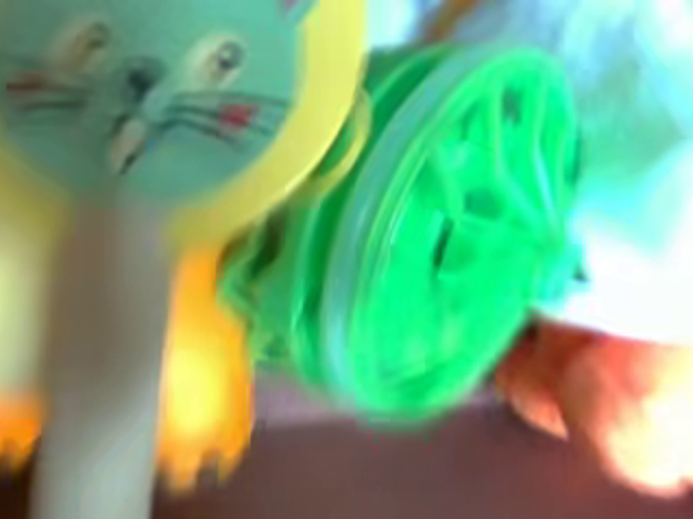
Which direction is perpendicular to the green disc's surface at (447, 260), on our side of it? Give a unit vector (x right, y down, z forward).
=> [0.56, 0.28, -0.78]
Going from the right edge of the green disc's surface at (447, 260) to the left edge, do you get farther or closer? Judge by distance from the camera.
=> Closer
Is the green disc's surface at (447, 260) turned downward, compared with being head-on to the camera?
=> Yes
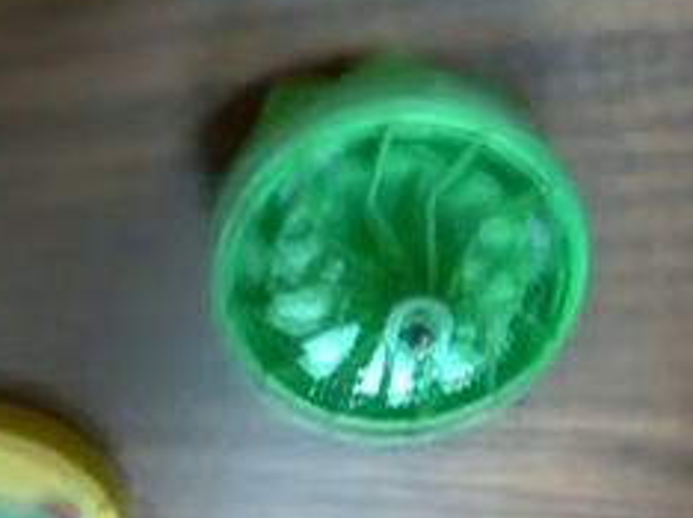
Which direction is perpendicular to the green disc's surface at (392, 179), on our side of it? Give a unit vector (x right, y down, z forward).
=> [0.08, 0.43, -0.90]
